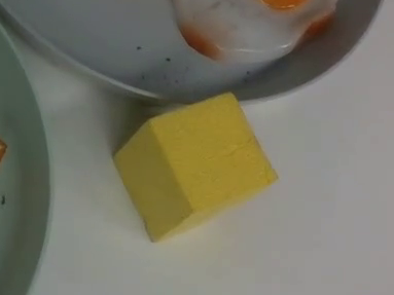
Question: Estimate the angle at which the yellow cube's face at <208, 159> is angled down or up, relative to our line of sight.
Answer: Up by 22°.

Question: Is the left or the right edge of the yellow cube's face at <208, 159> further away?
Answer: Right.

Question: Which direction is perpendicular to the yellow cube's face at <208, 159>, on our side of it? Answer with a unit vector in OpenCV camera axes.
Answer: (0.42, -0.35, -0.84)

